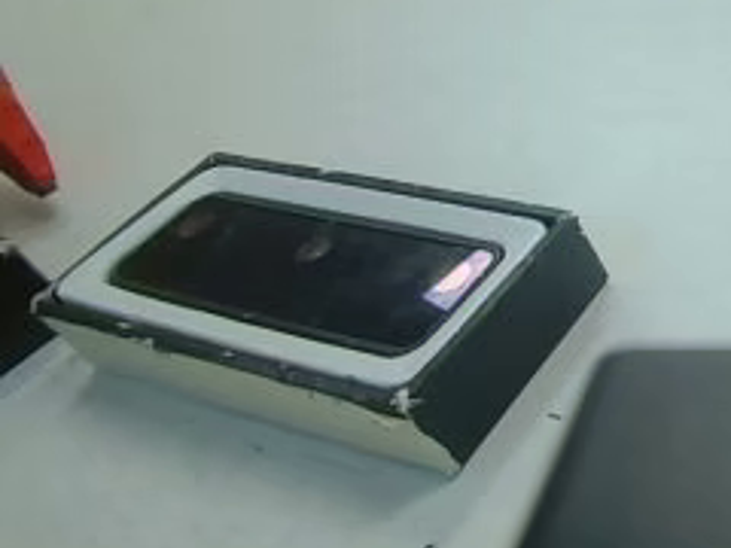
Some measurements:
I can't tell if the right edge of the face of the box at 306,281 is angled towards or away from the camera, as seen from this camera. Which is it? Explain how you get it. Normal (right, down, forward): (-0.47, -0.69, -0.56)
Result: towards
